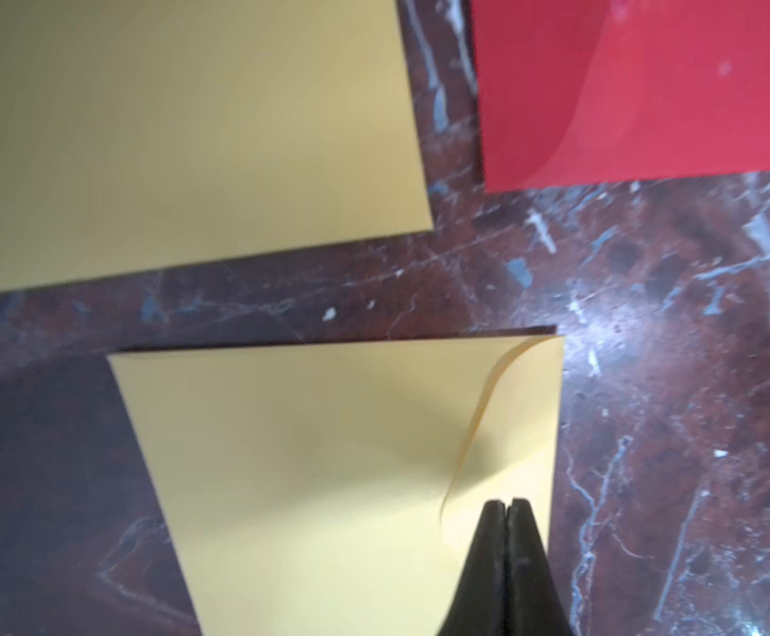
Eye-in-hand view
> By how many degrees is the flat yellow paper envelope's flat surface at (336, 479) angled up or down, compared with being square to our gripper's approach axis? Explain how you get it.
Normal (right, down, forward): x=-0.13, y=0.30, z=-0.94
Fingers: x=0.29, y=-0.45, z=0.84
Result: up by 9 degrees
